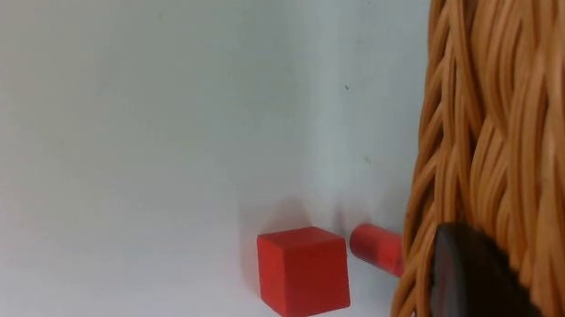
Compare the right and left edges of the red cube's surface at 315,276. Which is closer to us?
the left edge
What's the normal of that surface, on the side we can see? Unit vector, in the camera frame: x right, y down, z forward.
x=0.40, y=0.07, z=-0.91
